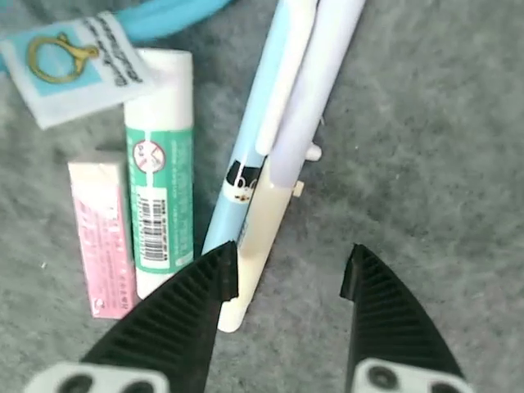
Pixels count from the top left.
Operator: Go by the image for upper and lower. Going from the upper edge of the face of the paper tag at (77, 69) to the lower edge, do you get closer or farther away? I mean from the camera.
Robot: Closer.
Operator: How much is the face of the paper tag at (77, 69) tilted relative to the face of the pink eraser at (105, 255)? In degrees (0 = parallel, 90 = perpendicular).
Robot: 44°.
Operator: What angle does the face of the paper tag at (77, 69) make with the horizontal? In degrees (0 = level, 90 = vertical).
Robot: 47°.
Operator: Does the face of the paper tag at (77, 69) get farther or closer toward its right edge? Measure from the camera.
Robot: Farther.
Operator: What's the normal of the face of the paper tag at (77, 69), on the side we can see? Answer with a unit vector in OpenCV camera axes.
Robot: [0.53, -0.19, -0.83]
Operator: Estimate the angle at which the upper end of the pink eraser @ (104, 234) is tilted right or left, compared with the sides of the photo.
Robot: 8° left.
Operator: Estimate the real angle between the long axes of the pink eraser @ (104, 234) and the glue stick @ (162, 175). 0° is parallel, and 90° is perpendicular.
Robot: 5°.
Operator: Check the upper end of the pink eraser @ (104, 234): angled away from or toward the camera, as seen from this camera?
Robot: Toward.
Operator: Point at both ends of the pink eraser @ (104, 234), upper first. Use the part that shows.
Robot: (93, 151) and (115, 319)
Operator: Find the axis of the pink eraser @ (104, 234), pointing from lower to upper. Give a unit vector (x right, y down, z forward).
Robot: [0.03, -0.93, -0.36]
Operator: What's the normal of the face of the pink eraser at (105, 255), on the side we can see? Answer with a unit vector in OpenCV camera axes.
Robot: [0.05, 0.37, -0.93]
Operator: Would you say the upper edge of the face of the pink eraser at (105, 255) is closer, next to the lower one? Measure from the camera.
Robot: Yes.
